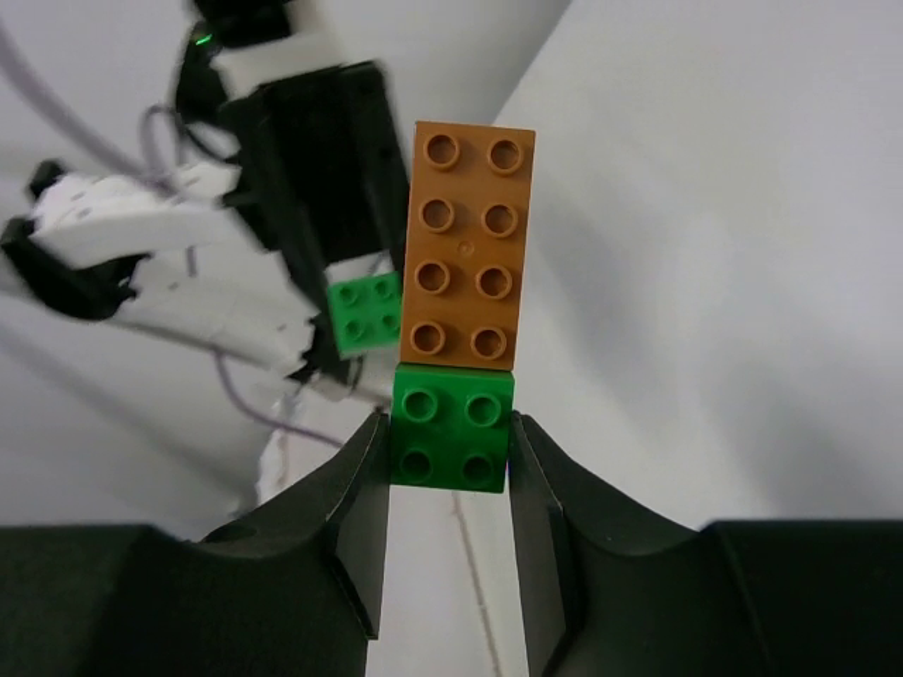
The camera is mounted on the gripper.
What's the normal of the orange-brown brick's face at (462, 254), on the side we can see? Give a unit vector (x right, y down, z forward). [0.01, 0.15, -0.99]
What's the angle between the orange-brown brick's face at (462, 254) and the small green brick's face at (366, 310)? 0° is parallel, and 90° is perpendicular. 28°
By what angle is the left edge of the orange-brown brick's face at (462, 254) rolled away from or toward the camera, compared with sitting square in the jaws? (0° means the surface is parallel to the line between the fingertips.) toward by 1°
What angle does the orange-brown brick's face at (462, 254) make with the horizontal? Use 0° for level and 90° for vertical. 65°
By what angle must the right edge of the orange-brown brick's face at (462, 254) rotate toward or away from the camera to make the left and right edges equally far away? turn it toward the camera by 2°
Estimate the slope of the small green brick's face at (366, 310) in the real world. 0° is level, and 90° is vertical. 56°
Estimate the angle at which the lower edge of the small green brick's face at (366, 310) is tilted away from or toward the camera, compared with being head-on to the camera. toward by 23°
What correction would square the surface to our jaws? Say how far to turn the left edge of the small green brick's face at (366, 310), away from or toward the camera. turn it away from the camera by 1°
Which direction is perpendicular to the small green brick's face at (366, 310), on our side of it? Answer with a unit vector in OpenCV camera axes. [0.01, -0.34, -0.94]
